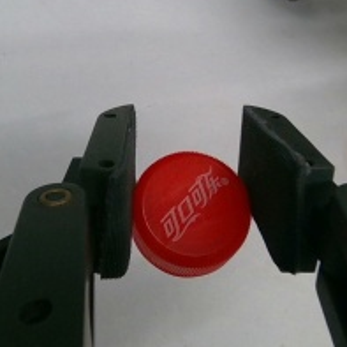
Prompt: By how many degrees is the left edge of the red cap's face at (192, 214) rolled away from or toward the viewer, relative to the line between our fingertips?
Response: Toward by 7°.

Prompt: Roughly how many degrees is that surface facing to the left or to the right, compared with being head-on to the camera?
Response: Right by 11°.

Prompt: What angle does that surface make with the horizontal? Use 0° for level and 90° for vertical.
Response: 17°.

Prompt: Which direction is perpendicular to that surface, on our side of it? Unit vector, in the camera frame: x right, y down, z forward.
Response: x=0.14, y=-0.22, z=-0.97

